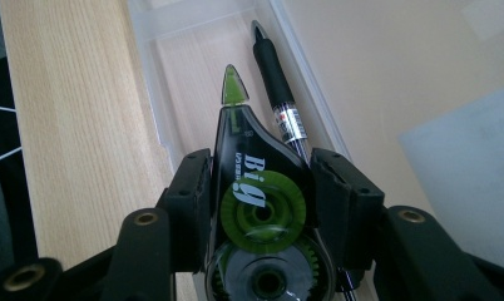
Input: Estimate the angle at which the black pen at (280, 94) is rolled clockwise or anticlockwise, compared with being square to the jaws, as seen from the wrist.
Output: 19° anticlockwise
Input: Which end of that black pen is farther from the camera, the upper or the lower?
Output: the upper end
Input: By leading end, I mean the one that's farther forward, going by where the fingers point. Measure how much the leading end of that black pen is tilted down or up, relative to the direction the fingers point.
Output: 56° up
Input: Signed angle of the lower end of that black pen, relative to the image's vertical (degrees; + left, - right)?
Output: -20
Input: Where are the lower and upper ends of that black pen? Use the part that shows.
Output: (305, 163) and (253, 21)
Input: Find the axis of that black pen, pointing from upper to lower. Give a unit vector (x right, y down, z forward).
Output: [0.29, 0.92, -0.25]
